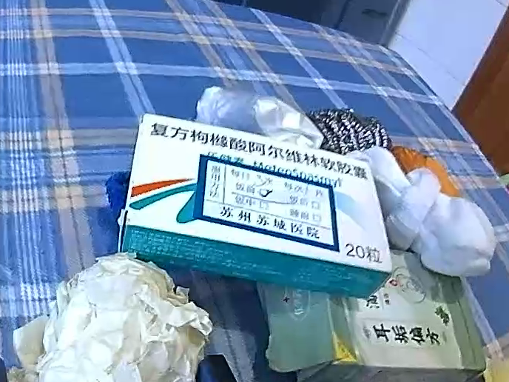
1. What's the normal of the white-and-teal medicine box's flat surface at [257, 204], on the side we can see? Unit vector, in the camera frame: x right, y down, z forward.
[0.31, -0.62, -0.72]
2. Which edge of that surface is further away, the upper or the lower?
Upper.
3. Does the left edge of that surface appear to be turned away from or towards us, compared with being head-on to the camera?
Towards.
